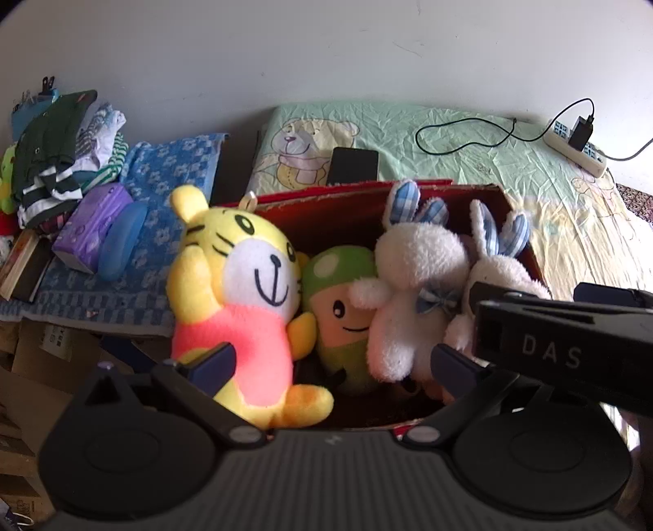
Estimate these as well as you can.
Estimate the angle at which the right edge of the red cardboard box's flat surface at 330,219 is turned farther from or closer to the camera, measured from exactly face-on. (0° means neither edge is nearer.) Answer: 7° farther from the camera
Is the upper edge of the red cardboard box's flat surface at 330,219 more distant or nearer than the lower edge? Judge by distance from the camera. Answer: nearer
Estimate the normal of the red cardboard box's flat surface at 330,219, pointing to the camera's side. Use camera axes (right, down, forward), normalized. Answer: x=0.09, y=0.73, z=-0.67
